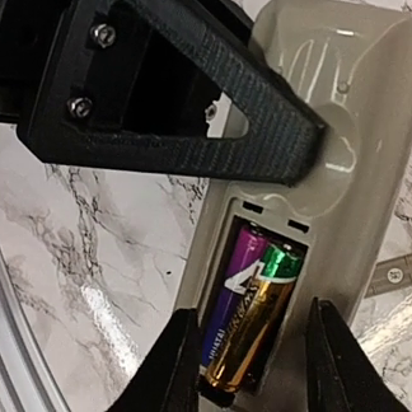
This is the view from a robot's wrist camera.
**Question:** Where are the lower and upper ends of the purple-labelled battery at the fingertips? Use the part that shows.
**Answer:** <201, 364> and <257, 227>

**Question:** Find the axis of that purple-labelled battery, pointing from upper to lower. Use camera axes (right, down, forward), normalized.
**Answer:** [-0.33, 0.91, 0.26]

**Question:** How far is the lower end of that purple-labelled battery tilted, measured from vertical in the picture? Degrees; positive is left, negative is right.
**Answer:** 22

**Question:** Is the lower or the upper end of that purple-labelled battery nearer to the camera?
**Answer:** Upper.

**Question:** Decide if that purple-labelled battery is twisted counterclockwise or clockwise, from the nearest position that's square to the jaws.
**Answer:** Clockwise.

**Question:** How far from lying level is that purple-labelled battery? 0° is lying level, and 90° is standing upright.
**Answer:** 28 deg.

